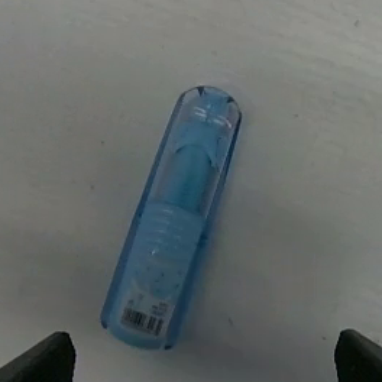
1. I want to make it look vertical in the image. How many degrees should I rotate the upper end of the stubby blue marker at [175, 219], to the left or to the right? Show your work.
Ends: upper [217, 88]; lower [135, 346]
Result: turn it 18 deg to the left
